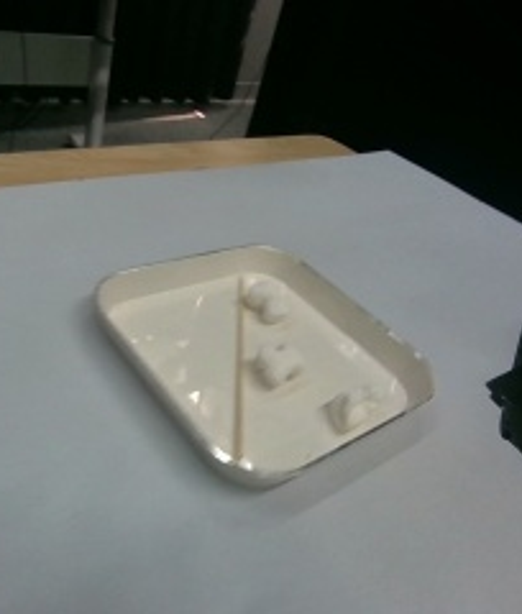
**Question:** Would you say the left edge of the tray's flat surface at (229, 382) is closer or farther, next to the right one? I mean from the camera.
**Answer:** Closer.

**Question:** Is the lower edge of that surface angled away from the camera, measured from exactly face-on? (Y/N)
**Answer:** N

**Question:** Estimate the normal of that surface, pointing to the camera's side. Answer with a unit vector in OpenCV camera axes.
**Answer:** (0.28, -0.77, -0.57)

